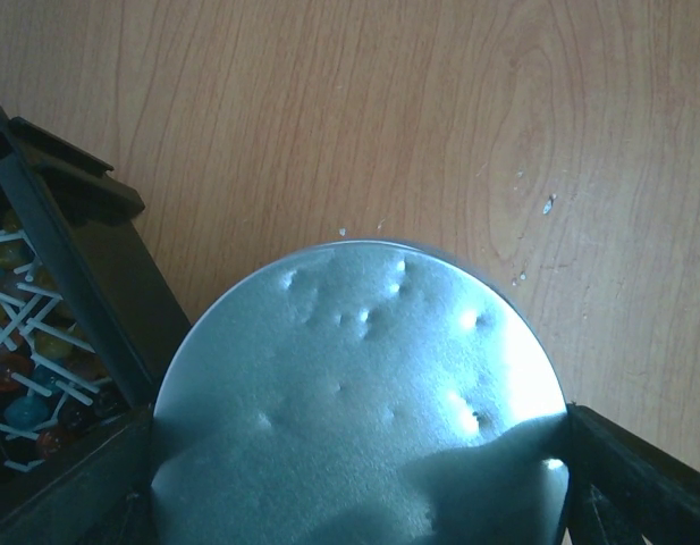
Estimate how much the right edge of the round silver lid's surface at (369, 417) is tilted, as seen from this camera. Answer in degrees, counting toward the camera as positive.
0
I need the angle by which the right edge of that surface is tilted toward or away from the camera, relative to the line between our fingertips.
0 degrees.
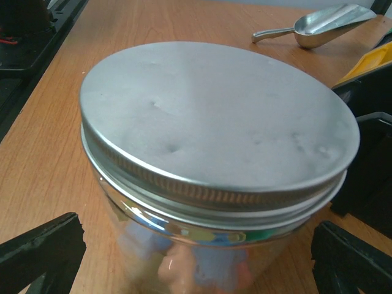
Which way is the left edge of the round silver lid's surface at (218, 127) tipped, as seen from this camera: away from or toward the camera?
Toward.
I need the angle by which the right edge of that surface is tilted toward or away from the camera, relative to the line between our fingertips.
6 degrees away.
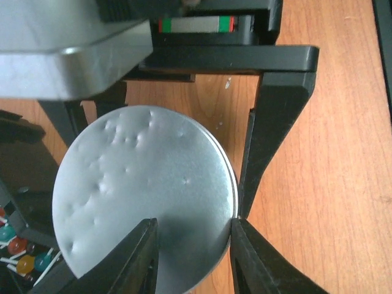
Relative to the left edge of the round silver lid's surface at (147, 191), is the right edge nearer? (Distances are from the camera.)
Yes.
